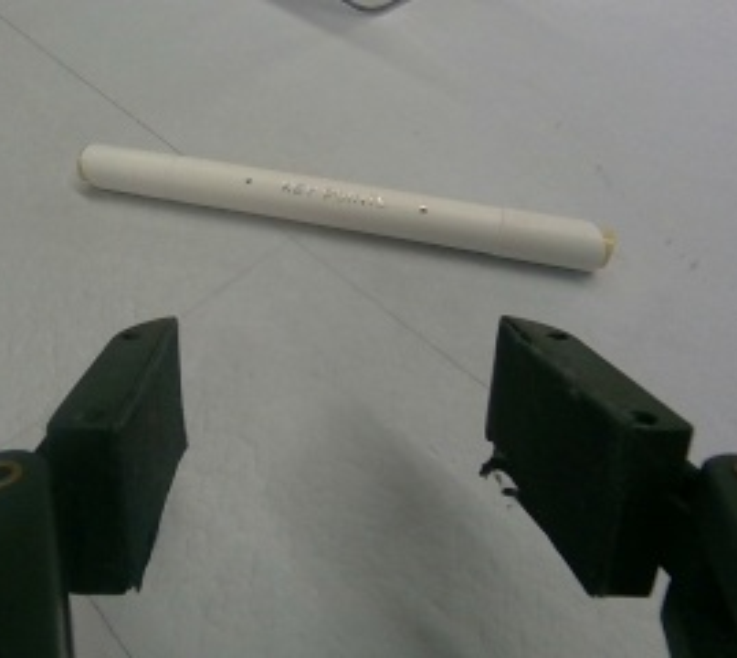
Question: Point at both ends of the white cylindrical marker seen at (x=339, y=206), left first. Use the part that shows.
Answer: (x=77, y=163) and (x=612, y=252)

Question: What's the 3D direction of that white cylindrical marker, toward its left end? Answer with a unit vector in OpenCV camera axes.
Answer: x=-0.98, y=-0.19, z=0.02

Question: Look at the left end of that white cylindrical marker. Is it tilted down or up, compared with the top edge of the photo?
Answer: up

